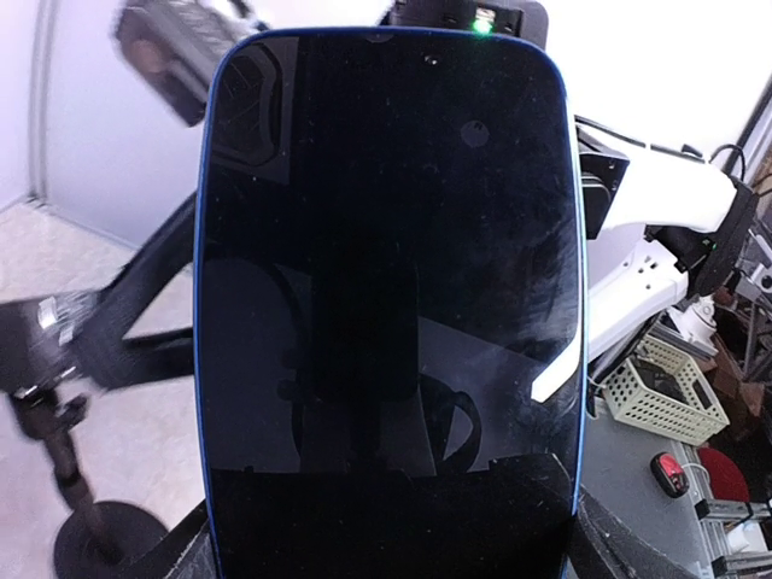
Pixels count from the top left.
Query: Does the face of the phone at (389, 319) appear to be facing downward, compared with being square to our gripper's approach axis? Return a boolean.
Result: false
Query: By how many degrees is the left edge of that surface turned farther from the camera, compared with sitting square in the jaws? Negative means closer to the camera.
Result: -2
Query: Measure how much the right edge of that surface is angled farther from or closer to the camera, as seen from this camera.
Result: 2 degrees farther
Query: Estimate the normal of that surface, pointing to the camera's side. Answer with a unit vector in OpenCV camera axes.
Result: (0.03, -0.03, -1.00)
